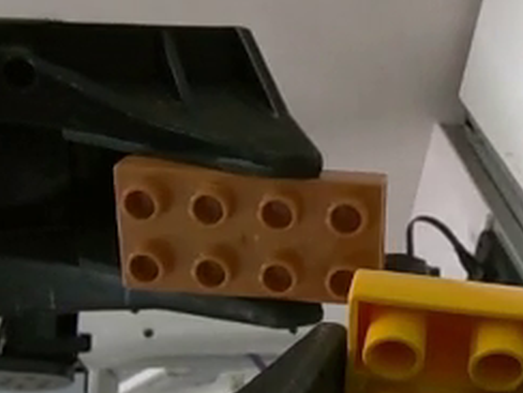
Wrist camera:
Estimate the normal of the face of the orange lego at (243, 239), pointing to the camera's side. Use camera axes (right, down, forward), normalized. (-0.36, 0.30, -0.88)
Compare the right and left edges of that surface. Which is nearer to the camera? Right
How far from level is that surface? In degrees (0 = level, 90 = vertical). 63°
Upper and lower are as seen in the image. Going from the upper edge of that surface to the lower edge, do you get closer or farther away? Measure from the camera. Farther away
